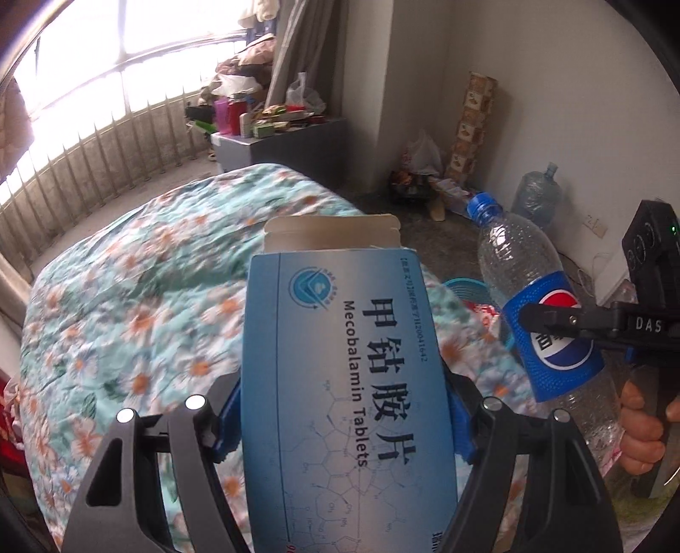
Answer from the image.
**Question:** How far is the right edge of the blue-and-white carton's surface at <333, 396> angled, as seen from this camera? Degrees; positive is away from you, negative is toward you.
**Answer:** 1

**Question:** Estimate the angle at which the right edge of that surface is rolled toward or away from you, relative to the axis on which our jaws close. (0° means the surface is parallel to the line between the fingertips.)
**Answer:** Away from me by 2°.

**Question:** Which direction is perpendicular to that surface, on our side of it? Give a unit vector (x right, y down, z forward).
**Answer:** x=0.04, y=-0.52, z=-0.86

